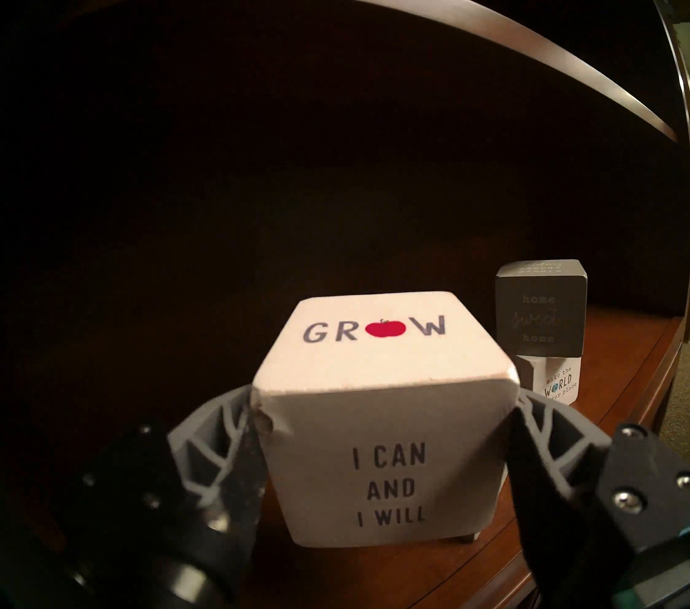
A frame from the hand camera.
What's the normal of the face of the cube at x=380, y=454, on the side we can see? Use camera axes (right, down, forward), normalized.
[-0.04, 0.31, -0.95]
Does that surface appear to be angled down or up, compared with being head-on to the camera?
Down.
